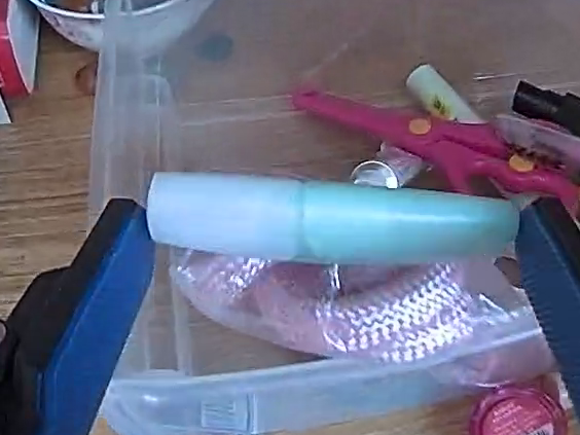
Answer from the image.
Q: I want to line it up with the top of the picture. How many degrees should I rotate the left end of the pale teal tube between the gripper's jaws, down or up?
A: Turn it down by 4°.
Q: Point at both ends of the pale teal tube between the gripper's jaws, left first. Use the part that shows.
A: (144,204) and (518,233)
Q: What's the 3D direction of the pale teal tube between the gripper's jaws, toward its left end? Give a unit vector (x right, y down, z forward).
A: [-1.00, -0.09, 0.01]
